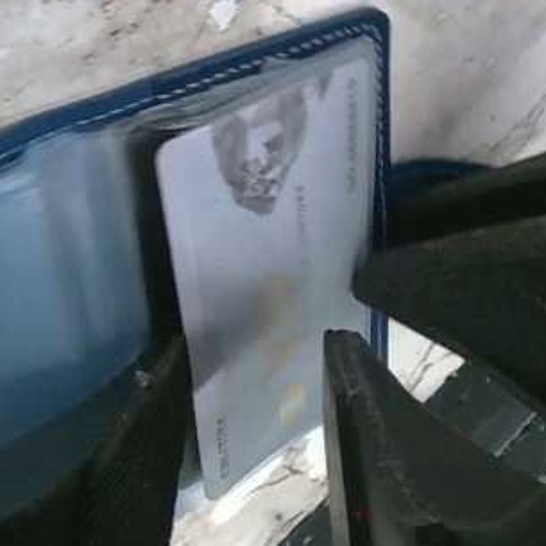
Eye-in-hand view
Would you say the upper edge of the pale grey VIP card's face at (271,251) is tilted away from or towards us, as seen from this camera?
towards us
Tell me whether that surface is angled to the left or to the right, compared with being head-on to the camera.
to the right
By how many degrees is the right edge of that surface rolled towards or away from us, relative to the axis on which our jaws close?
away from us by 44°
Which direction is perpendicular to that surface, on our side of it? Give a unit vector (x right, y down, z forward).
(0.69, 0.38, -0.62)
